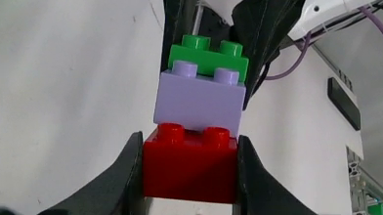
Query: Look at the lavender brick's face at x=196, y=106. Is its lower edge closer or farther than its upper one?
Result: farther
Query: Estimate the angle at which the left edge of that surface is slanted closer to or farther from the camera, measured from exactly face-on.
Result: farther by 2 deg
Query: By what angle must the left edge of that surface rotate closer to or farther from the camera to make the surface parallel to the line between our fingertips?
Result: 0 deg
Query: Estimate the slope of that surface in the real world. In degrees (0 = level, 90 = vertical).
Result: 62 deg
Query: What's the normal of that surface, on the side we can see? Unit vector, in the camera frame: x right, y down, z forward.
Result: (-0.05, 0.30, -0.95)
